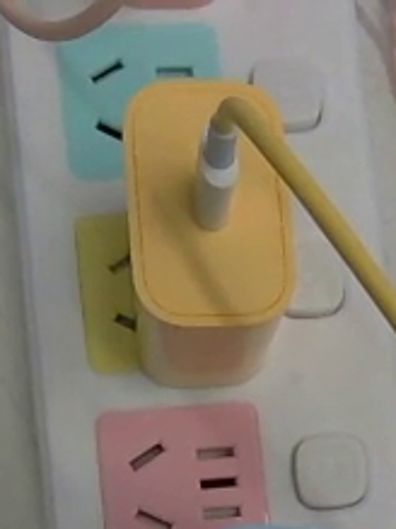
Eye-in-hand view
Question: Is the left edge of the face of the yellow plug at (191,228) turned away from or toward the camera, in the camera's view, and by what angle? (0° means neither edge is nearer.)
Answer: away from the camera by 5 degrees

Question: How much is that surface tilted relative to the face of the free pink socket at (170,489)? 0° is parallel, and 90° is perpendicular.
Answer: 7 degrees

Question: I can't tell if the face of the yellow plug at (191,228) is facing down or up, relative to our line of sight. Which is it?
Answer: up

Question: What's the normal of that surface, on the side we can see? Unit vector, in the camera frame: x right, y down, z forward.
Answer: x=-0.08, y=-0.33, z=-0.94

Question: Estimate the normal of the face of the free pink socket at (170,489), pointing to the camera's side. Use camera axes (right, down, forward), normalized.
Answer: x=0.01, y=-0.39, z=-0.92

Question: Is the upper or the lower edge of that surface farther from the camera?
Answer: the upper edge

